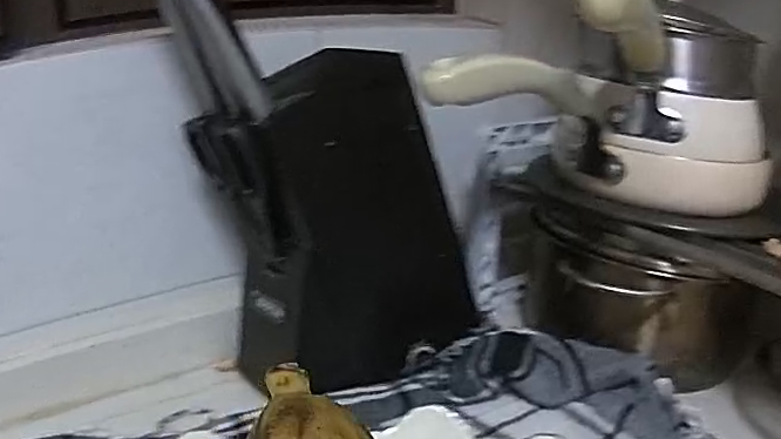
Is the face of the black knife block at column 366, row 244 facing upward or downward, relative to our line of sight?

Downward

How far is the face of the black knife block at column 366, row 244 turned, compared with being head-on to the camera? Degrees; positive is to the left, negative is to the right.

-34

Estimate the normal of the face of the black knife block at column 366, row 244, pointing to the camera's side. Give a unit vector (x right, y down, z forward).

(0.56, 0.24, -0.79)

